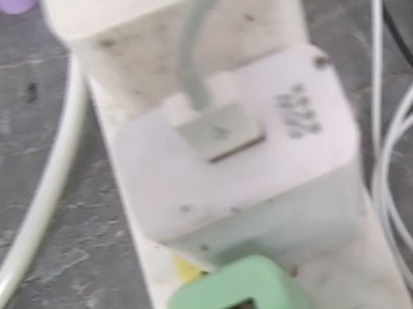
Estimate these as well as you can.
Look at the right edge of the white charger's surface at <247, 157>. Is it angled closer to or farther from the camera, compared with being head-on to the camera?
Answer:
closer
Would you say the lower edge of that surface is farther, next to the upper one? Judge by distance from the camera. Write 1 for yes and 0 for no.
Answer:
0
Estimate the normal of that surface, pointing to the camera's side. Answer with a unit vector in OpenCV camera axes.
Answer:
[-0.37, -0.41, -0.83]
